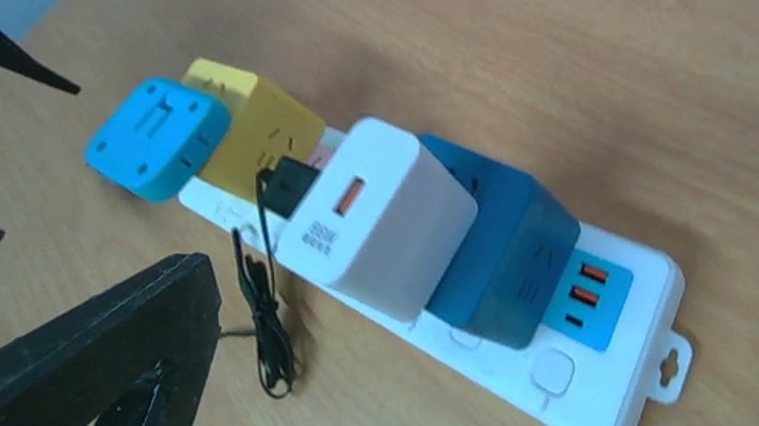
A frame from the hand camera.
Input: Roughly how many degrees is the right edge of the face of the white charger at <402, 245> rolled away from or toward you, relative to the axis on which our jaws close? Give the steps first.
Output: Normal (right, down, forward): x=0.66, y=0.38, z=-0.65
Line between the fingertips: x=0.98, y=0.02, z=-0.18
Result: 51 deg away from me
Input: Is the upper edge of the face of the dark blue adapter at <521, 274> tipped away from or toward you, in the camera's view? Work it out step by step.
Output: Normal (right, down, forward): x=0.70, y=0.33, z=-0.64
Result: toward me
